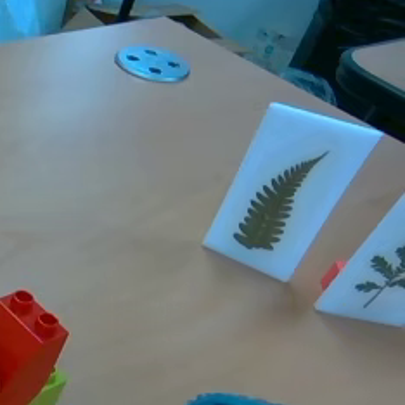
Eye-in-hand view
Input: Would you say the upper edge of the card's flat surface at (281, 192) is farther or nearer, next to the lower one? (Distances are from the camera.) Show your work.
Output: Normal (right, down, forward): [-0.23, 0.35, -0.91]
Result: Nearer.
